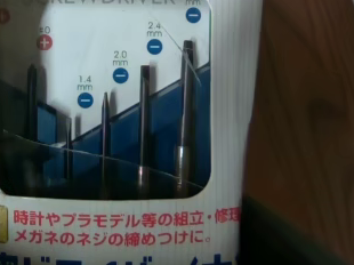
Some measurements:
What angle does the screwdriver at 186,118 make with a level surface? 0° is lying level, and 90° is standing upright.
5 deg
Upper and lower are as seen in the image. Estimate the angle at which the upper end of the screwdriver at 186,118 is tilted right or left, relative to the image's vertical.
3 deg right
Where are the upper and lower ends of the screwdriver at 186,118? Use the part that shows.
189,40 and 182,197
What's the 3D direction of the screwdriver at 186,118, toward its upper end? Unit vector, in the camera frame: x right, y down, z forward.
x=0.06, y=-1.00, z=-0.02
